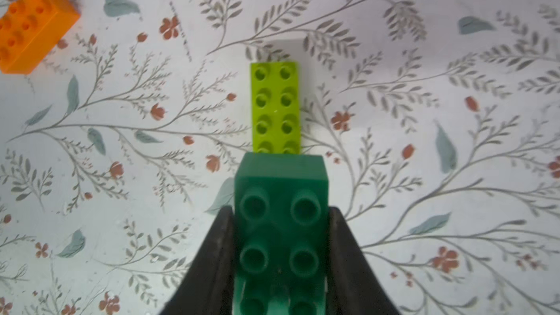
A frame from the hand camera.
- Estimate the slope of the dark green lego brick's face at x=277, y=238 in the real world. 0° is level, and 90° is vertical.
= 7 degrees
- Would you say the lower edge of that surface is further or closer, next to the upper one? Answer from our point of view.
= further
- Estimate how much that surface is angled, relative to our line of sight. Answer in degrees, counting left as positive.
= 2
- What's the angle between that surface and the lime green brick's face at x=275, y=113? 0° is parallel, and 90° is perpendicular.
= 6 degrees
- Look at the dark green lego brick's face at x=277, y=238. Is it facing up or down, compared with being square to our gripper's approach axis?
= up
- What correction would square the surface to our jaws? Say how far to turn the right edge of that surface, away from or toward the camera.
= turn it away from the camera by 1 degree
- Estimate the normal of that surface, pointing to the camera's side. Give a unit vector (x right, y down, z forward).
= [-0.02, 0.30, -0.95]
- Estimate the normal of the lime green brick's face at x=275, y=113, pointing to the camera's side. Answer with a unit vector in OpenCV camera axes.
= [-0.09, 0.21, -0.97]
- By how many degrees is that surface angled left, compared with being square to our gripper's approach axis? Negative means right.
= 5
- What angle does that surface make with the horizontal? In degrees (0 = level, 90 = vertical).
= 3 degrees
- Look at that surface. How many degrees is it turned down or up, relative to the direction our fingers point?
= up by 31 degrees
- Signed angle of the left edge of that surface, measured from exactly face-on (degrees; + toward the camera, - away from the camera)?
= -6
